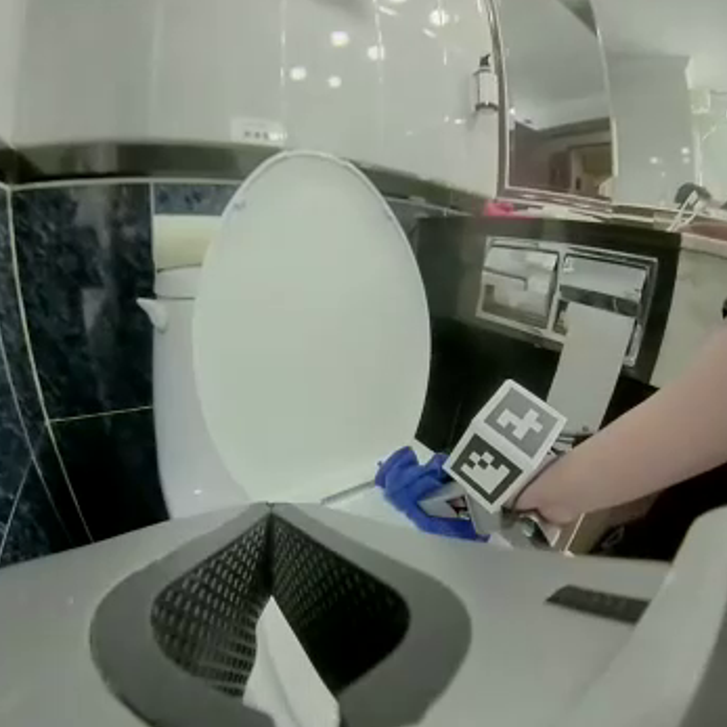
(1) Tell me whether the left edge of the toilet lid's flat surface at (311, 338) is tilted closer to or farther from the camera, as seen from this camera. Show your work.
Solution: Normal (right, down, forward): [0.63, 0.10, -0.77]
Result: closer
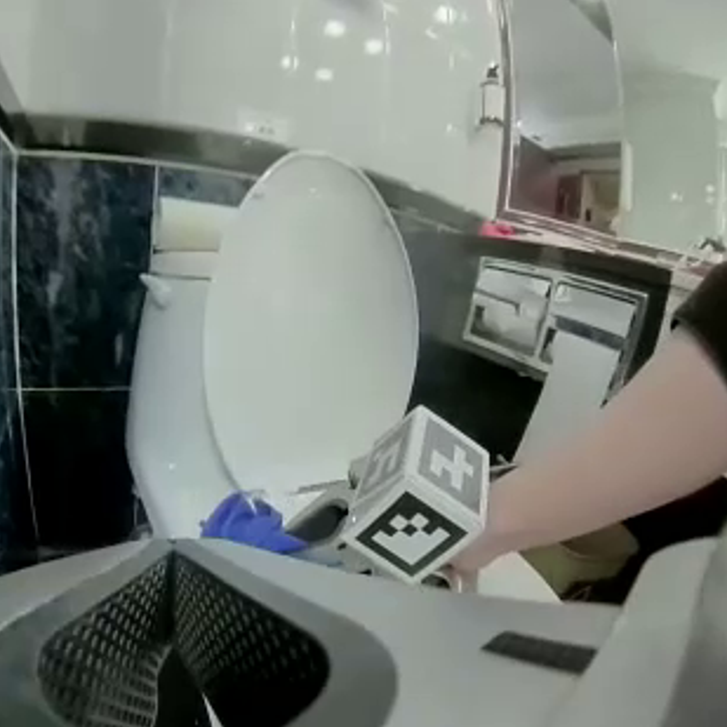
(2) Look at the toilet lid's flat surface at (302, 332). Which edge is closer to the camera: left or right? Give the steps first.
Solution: Normal (right, down, forward): [0.70, 0.10, -0.71]
Result: left
